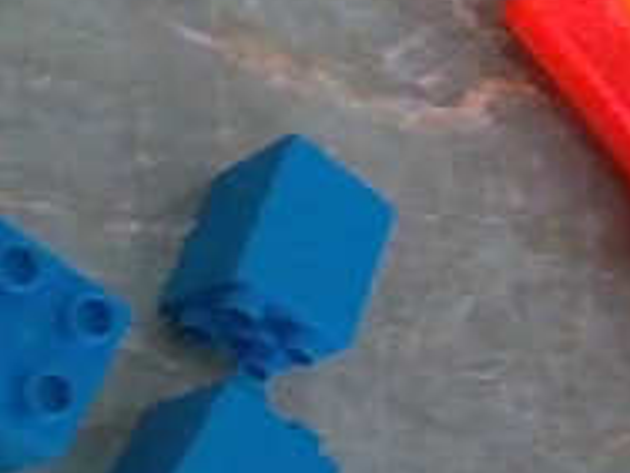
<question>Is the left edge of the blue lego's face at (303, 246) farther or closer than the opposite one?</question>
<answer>Closer</answer>
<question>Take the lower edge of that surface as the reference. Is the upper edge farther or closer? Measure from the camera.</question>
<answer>Farther</answer>
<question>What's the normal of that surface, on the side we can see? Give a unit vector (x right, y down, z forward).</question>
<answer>[0.58, -0.27, -0.77]</answer>
